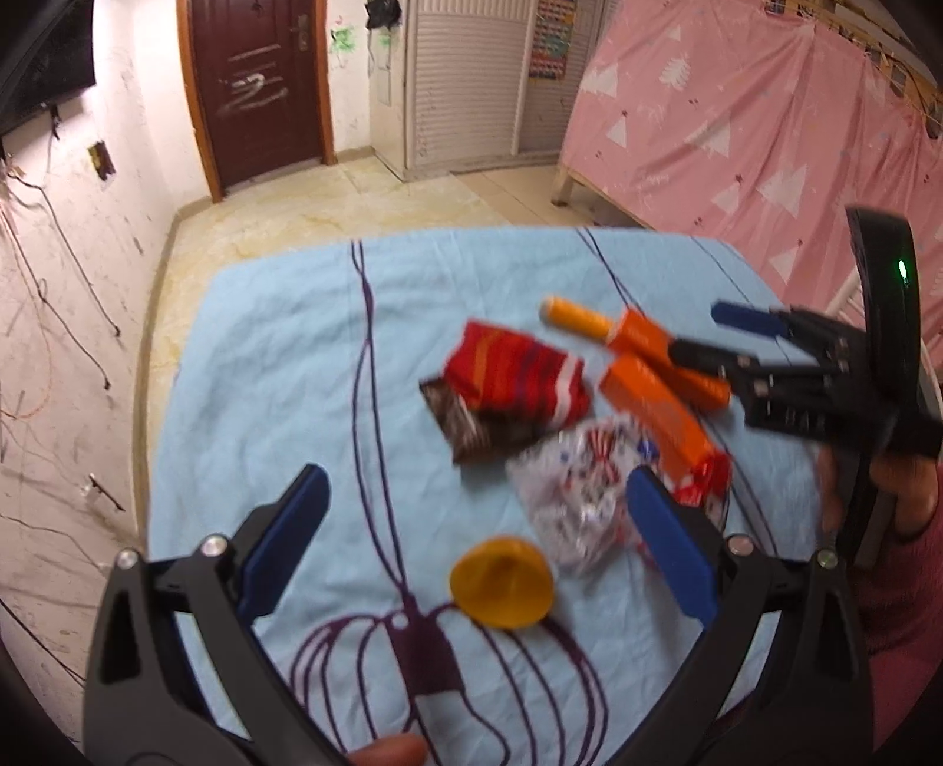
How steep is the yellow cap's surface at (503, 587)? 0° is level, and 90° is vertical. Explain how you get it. Normal (right, down, forward): x=-0.14, y=0.00, z=-0.99
Up: x=0.08, y=-0.56, z=-0.82
Result: 36°
